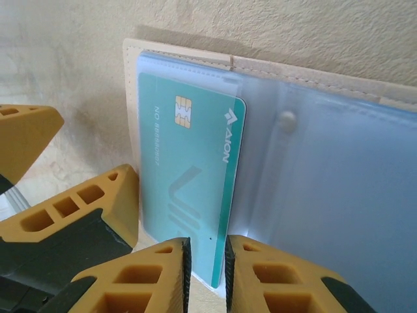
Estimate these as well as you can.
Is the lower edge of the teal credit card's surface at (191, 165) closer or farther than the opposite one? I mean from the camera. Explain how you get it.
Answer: Normal (right, down, forward): (-0.62, 0.27, -0.74)
Result: farther
